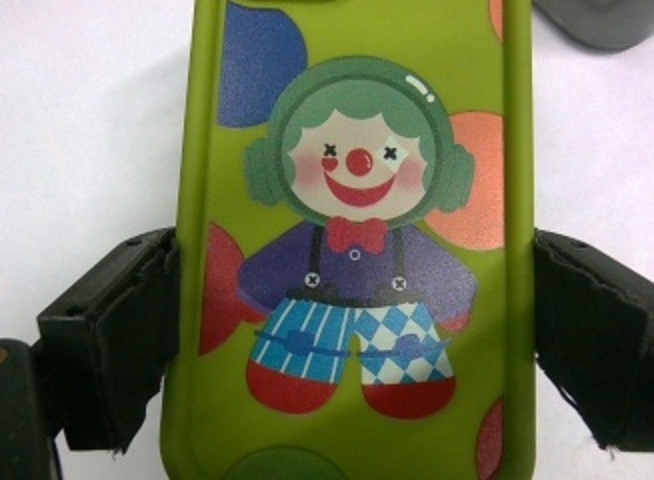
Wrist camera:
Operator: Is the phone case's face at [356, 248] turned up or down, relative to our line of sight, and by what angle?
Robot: 5° up.
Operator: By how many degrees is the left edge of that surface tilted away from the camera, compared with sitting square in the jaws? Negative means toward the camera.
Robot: 0
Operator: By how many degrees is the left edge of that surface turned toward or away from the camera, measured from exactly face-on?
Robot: 7° toward the camera.
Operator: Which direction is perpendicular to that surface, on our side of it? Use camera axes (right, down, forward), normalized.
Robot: [0.05, -0.10, -0.99]
